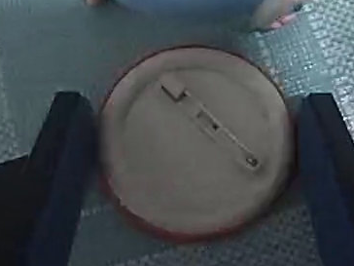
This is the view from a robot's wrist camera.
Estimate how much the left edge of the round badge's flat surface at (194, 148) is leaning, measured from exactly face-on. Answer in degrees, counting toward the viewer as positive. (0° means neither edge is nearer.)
1
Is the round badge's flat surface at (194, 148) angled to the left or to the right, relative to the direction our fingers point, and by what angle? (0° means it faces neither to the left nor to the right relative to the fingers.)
0 degrees
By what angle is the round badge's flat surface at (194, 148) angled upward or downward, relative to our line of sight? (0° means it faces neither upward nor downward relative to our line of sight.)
Up by 8 degrees
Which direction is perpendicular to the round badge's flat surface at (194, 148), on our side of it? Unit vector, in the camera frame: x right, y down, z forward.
x=-0.01, y=-0.16, z=-0.99
